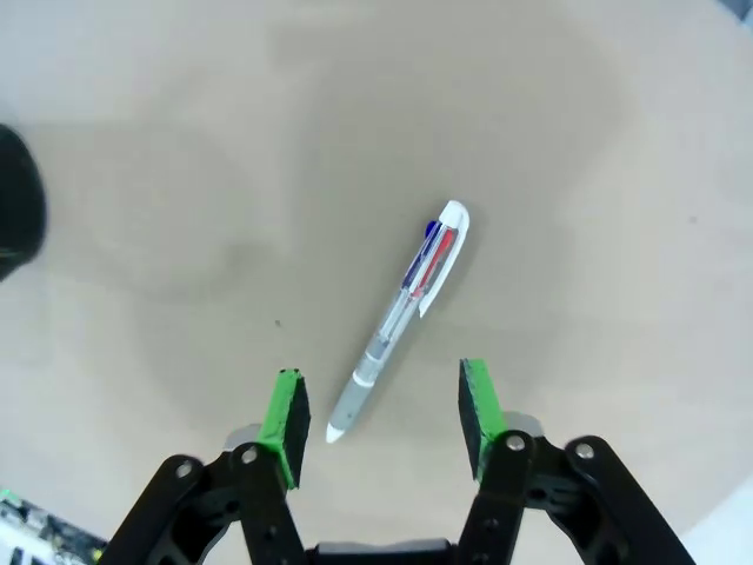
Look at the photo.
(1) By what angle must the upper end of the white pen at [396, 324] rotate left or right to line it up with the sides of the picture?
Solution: Turn it 31° left
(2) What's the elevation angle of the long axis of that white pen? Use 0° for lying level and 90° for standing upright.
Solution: 2°
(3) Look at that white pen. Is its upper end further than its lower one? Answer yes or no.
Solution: No
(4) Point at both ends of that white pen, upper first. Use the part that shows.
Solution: [465, 206] and [325, 440]
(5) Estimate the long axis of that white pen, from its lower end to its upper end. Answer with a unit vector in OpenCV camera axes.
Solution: (0.43, -0.79, -0.44)
